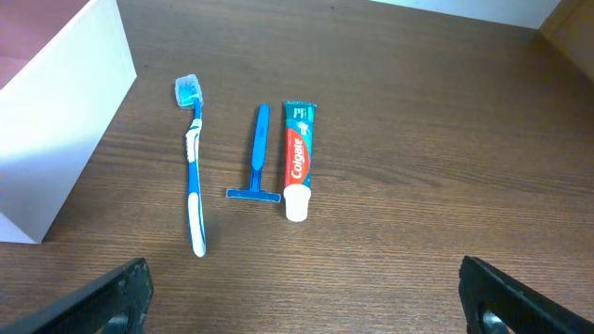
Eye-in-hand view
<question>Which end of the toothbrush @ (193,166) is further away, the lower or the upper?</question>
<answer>the upper end</answer>
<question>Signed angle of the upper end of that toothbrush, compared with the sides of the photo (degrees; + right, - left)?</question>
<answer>-1</answer>
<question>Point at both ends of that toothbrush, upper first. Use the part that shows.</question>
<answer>(192,74) and (195,258)</answer>
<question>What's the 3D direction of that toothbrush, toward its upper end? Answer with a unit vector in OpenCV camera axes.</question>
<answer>(-0.22, -0.78, 0.59)</answer>
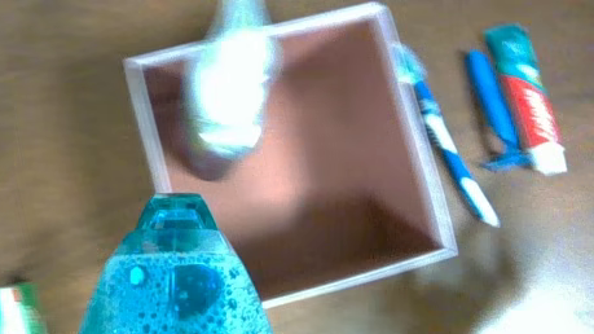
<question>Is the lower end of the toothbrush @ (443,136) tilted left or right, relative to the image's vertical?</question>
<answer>right</answer>
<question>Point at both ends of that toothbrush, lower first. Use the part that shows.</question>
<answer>(488,230) and (397,44)</answer>
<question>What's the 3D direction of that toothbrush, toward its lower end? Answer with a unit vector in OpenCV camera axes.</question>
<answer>(0.44, 0.90, -0.05)</answer>
